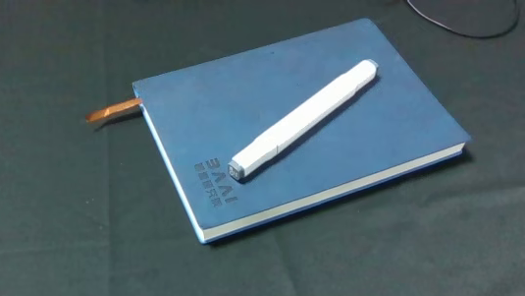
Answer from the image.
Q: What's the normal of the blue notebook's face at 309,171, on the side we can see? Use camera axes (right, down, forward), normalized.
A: x=0.05, y=-0.68, z=-0.73
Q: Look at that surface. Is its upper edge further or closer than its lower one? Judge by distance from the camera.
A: further
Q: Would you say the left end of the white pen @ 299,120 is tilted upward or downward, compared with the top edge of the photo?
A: downward
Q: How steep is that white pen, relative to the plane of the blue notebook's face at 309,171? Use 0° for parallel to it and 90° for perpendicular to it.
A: 0°
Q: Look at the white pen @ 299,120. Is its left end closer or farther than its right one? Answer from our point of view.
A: closer
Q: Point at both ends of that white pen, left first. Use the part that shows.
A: 230,175 and 375,62
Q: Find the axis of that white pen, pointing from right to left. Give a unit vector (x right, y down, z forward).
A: x=-0.67, y=0.51, z=-0.53
